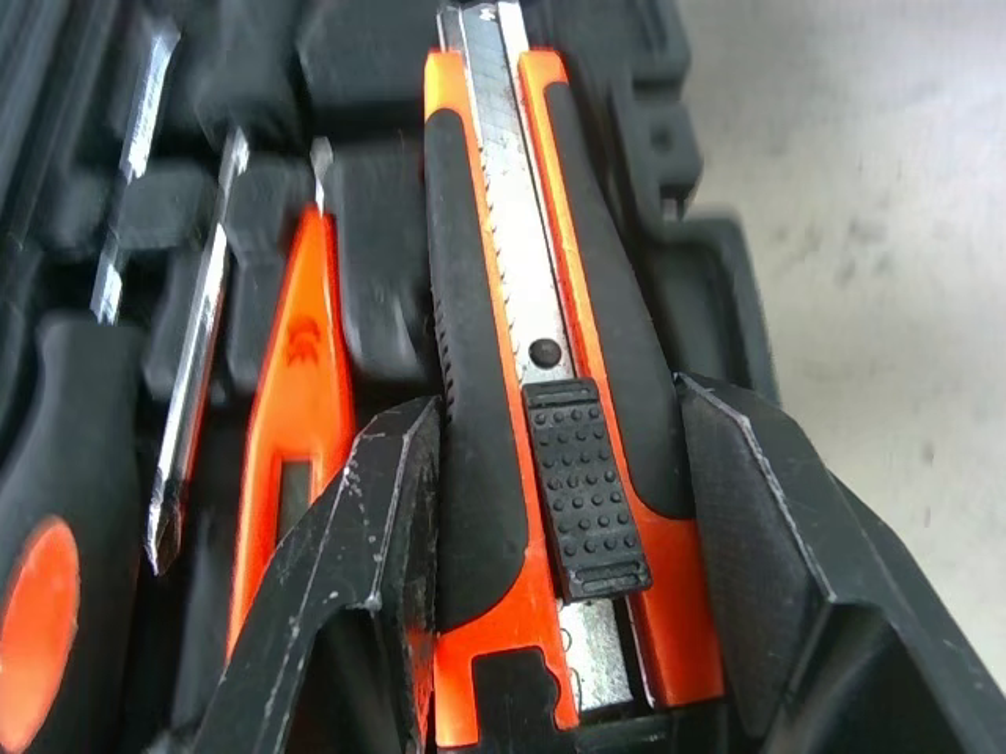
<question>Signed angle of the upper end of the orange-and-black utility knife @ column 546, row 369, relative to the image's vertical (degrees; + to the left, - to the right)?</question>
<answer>10</answer>
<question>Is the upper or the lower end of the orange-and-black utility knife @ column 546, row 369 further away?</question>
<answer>The upper end.</answer>
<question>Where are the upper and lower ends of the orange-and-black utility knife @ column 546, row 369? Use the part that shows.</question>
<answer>column 480, row 0 and column 611, row 737</answer>
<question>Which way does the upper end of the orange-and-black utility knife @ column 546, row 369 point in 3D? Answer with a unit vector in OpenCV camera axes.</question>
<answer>x=-0.12, y=-0.86, z=0.49</answer>
